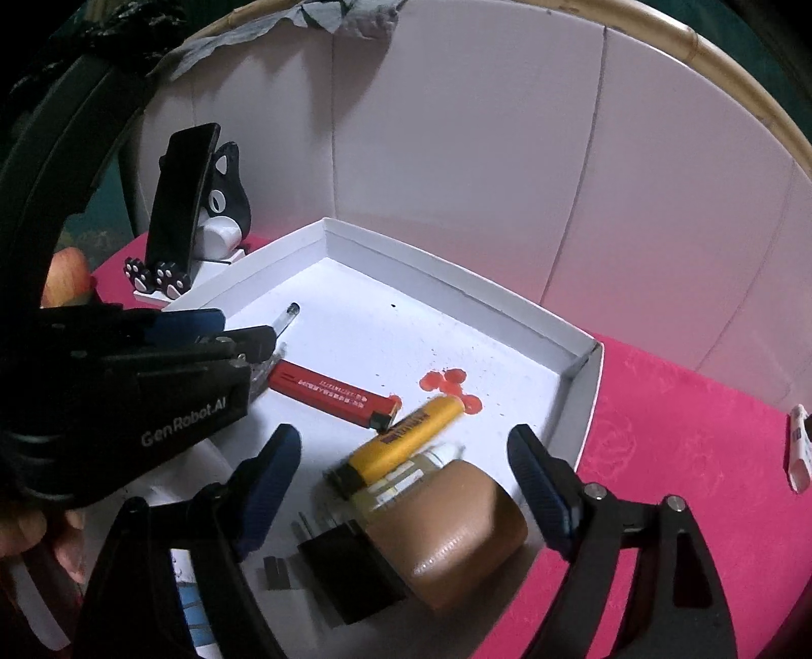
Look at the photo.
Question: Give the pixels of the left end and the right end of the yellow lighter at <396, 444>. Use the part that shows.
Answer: <334, 488> and <457, 396>

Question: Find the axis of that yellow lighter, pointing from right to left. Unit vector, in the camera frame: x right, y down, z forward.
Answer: [-0.73, 0.40, -0.55]

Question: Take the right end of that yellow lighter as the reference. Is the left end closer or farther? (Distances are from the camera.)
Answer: Closer

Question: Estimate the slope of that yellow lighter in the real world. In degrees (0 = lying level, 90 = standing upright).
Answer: 3°

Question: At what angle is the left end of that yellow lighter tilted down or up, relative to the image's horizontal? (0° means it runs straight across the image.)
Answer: Down by 37°

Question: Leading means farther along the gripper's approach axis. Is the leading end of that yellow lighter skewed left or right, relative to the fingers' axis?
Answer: Right

